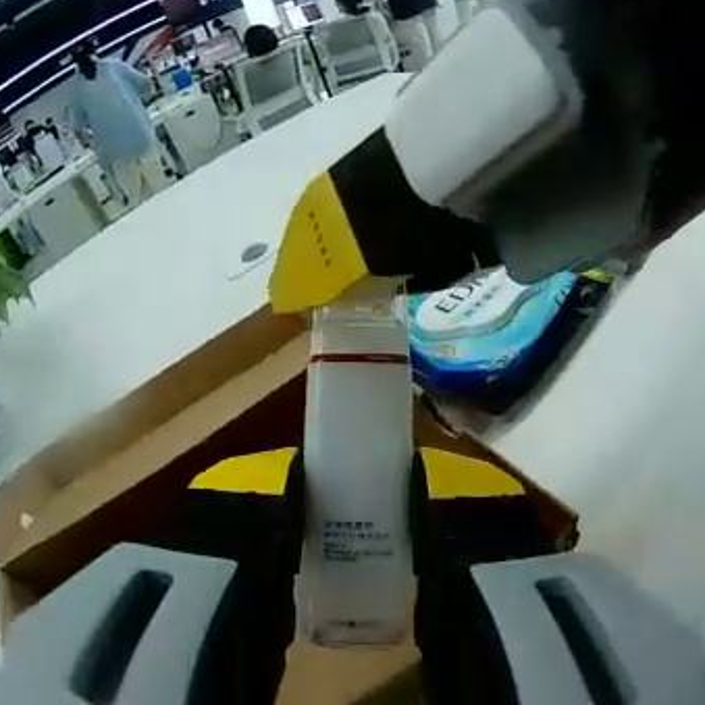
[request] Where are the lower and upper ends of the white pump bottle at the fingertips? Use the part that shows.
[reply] column 360, row 646 and column 357, row 290
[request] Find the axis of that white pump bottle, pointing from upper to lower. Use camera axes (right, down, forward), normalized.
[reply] [0.00, 0.95, -0.30]
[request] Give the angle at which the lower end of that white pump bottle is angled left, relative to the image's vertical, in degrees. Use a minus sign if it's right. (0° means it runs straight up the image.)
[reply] 0
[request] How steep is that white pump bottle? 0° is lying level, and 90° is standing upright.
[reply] 24 deg
